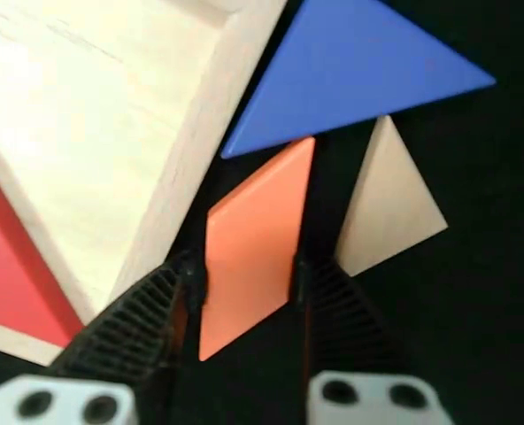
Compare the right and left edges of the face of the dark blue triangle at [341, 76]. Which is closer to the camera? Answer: Left.
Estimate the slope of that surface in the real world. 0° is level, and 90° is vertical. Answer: 0°.
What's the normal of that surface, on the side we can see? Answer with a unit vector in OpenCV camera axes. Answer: (0.09, 0.37, -0.92)
